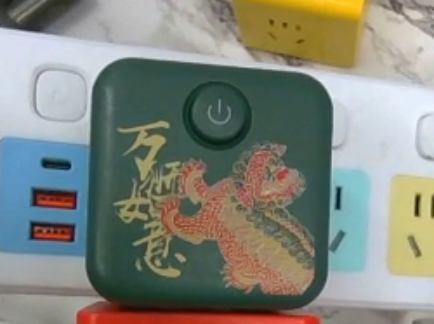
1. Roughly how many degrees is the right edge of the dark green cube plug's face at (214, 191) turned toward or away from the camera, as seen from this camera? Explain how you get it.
Normal (right, down, forward): (0.05, -0.20, -0.98)
Result: Away from the camera by 3 degrees
